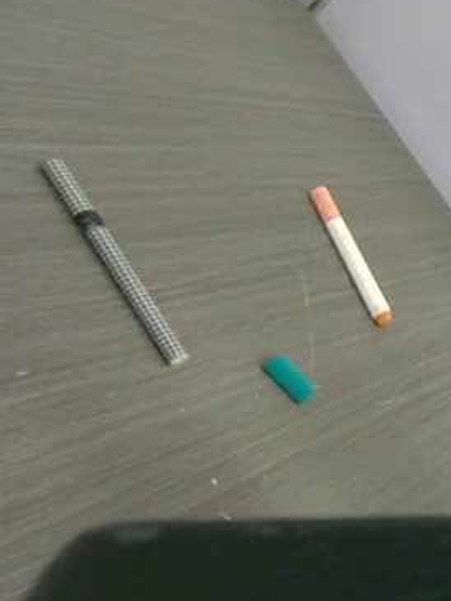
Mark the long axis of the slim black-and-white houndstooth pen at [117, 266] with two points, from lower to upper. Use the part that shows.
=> [179, 363] and [48, 159]
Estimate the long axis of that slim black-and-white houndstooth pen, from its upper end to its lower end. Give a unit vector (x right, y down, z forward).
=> x=0.44, y=0.82, z=-0.36
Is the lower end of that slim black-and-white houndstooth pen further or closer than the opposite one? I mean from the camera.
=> Closer.
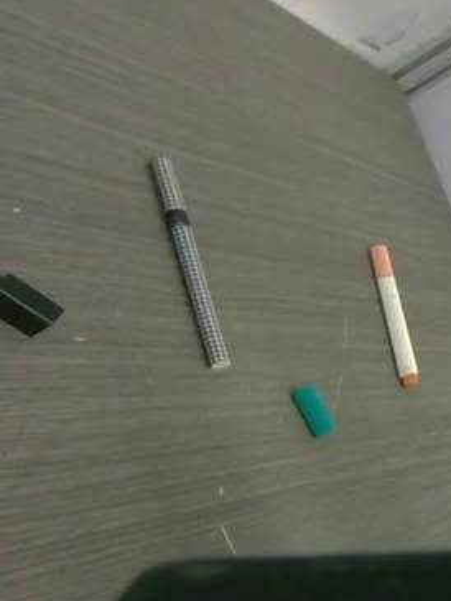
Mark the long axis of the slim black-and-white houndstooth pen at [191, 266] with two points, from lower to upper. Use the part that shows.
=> [221, 368] and [158, 157]
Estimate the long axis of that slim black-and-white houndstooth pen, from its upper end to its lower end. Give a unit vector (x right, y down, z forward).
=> x=0.21, y=0.89, z=-0.41
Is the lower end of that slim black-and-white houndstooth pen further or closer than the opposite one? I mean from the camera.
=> Closer.
